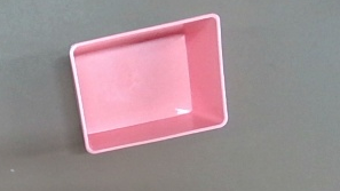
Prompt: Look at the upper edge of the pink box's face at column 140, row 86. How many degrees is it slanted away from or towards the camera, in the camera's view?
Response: towards the camera by 2 degrees

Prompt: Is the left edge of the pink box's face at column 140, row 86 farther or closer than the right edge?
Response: closer

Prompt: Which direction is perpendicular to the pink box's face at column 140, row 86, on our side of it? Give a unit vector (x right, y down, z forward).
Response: x=0.33, y=0.06, z=-0.94

